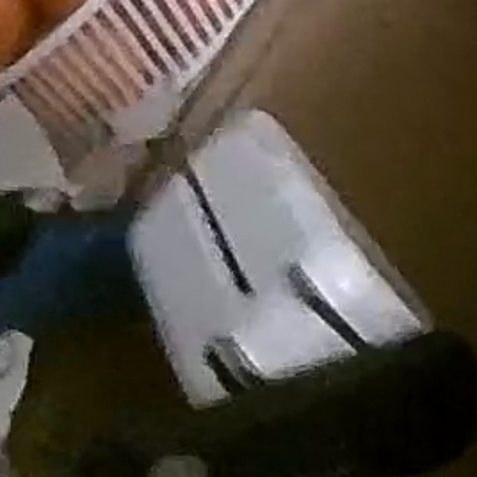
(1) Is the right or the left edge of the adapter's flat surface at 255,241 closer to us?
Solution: Right
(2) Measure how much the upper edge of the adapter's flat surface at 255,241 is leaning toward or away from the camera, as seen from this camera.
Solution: Away by 37 deg
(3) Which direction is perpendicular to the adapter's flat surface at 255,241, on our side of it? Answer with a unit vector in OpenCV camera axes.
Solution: [-0.43, -0.55, -0.72]
